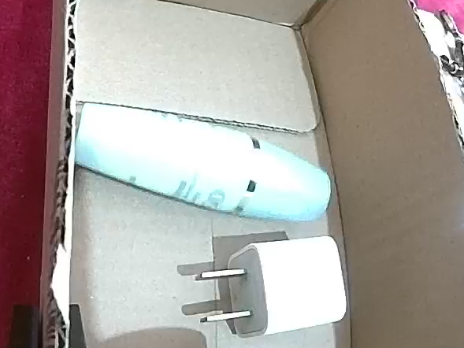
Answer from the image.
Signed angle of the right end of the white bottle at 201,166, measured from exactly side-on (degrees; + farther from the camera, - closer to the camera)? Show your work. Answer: Ends: right 326,206; left 74,130
Axis, left to right (right, down, forward): [0.90, 0.27, 0.36]
Result: 19
